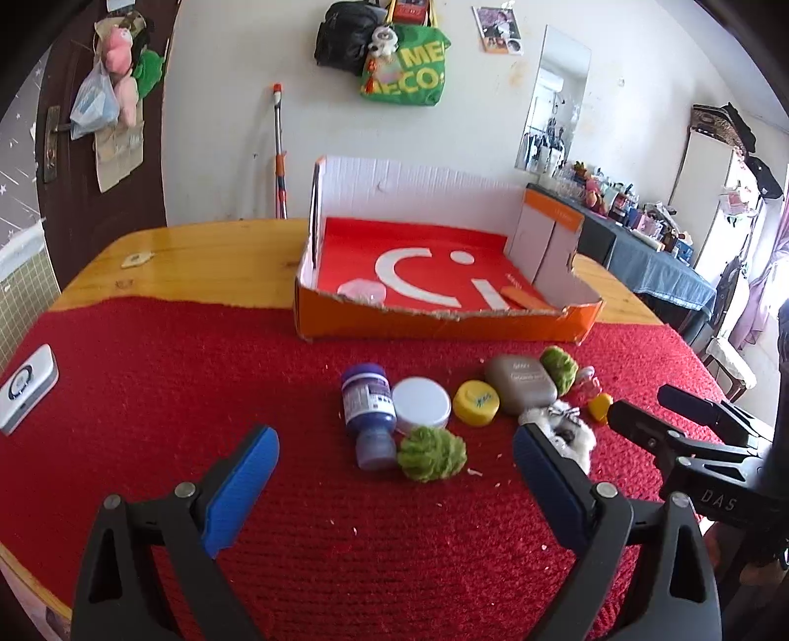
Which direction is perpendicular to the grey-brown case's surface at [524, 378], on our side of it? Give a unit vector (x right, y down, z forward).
x=0.15, y=-0.78, z=-0.61
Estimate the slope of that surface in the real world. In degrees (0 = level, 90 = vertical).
1°.
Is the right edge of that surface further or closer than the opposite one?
Further.
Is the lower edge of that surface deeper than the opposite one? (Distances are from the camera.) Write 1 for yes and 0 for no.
0
